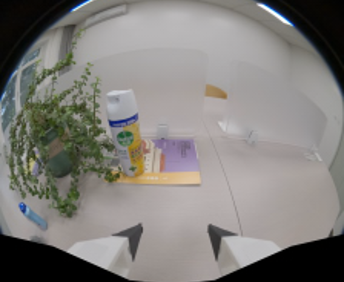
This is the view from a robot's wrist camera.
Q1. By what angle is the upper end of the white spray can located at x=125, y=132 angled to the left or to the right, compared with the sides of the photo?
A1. 11 degrees left

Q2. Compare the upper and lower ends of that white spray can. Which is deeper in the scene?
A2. lower

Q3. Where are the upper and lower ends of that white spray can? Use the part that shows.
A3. x=119, y=89 and x=135, y=175

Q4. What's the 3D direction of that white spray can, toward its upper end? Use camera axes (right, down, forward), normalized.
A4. (0.01, -0.85, -0.52)

